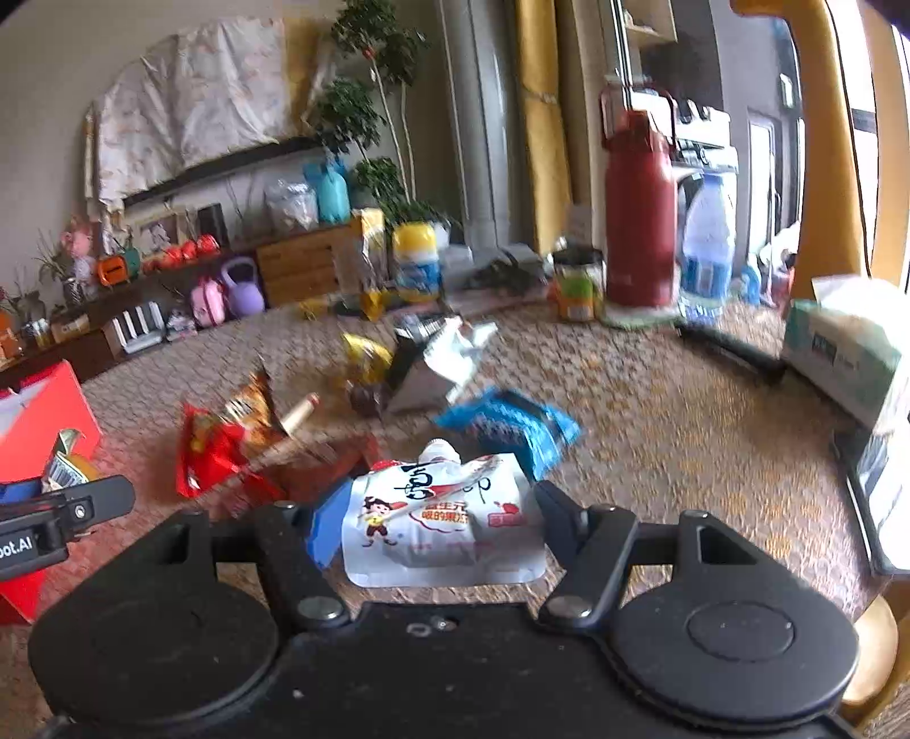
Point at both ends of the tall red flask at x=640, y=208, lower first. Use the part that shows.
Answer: x=639, y=307 and x=633, y=110
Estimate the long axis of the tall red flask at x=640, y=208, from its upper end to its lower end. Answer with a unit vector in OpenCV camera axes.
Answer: x=0.09, y=0.92, z=0.39
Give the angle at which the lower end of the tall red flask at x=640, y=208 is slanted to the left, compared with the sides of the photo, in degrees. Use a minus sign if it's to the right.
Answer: -2
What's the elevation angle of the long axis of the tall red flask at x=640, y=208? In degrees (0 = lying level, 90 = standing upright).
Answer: 84 deg
